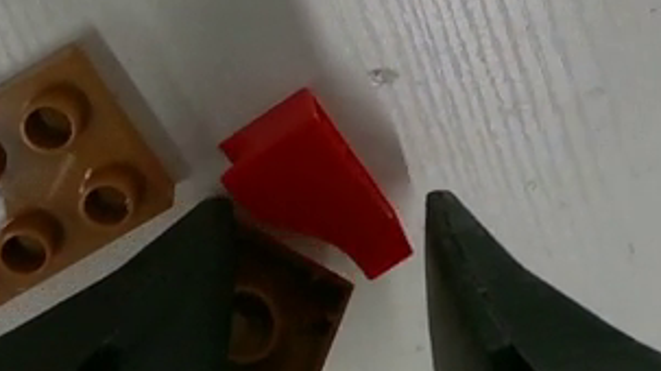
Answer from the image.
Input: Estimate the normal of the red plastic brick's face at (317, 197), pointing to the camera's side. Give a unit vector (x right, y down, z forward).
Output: [0.08, 0.49, -0.87]
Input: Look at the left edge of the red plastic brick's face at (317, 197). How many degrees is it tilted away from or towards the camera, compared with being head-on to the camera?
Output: towards the camera by 4 degrees
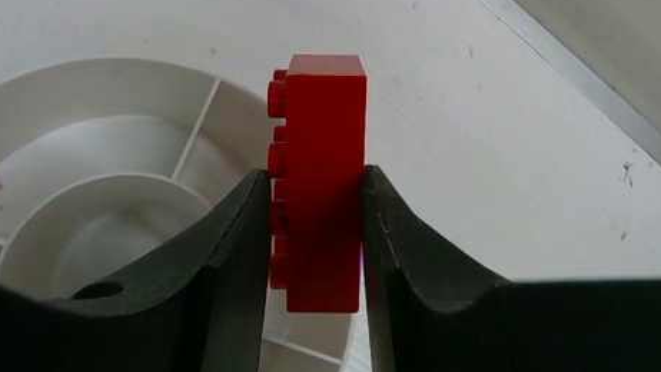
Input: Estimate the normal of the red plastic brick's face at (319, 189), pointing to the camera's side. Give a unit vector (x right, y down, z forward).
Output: [0.02, 0.35, -0.94]
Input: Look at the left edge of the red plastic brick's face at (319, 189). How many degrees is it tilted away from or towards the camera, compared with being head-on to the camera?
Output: 0 degrees
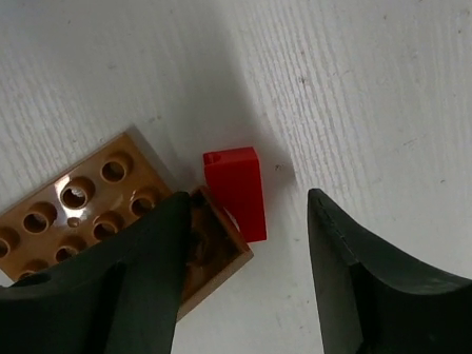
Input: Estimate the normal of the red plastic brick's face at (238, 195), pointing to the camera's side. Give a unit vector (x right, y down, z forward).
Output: [0.07, 0.37, -0.93]
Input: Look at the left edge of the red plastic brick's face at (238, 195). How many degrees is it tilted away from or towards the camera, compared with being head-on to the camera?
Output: towards the camera by 5 degrees
